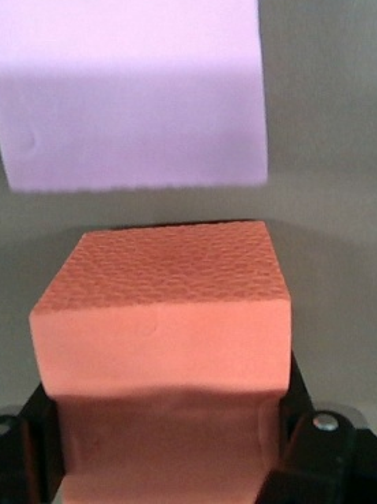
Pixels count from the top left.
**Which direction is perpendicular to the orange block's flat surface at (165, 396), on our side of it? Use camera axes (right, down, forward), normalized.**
(-0.01, 0.40, -0.92)

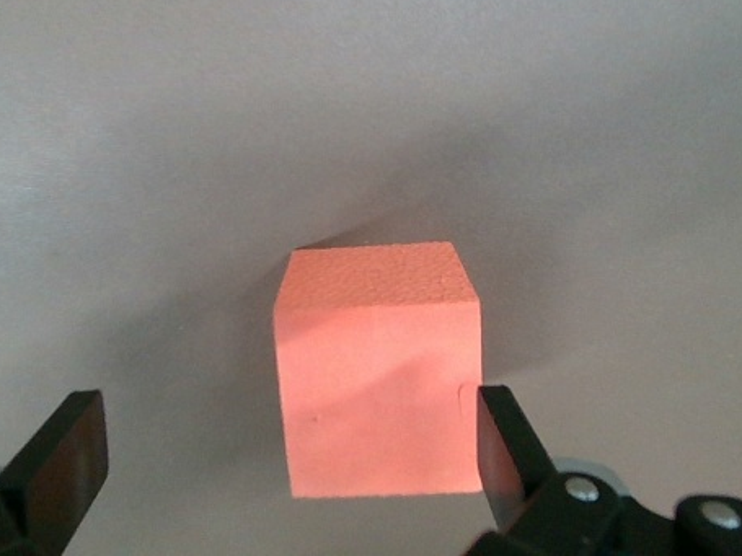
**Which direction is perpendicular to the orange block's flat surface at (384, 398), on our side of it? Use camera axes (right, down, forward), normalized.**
(-0.01, 0.34, -0.94)

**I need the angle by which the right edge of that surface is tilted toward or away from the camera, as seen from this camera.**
0 degrees

